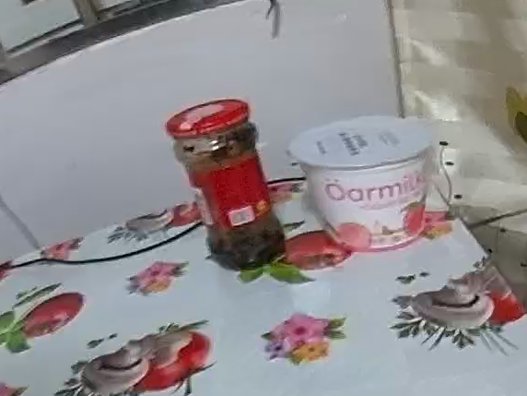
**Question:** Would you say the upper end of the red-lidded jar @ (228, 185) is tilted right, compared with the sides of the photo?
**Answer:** No

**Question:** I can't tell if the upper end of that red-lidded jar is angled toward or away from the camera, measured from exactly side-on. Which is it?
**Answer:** Toward

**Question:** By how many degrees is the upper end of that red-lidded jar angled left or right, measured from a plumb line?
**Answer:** Right by 2 deg

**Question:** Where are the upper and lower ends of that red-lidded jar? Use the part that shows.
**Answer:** (204, 102) and (251, 268)

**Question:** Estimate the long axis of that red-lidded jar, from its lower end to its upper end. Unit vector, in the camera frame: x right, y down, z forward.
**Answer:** [-0.20, -0.89, -0.41]

